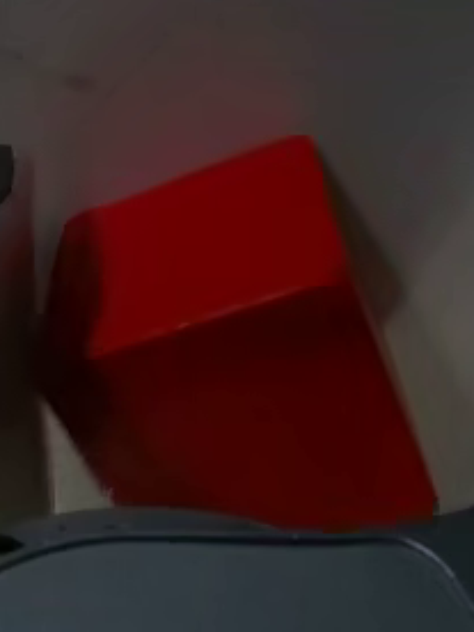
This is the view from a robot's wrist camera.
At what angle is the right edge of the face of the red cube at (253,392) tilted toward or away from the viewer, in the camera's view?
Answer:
away by 7°
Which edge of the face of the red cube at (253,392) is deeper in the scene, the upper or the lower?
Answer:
lower
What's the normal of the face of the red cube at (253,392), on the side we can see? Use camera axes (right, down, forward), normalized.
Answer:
x=0.09, y=0.54, z=-0.84
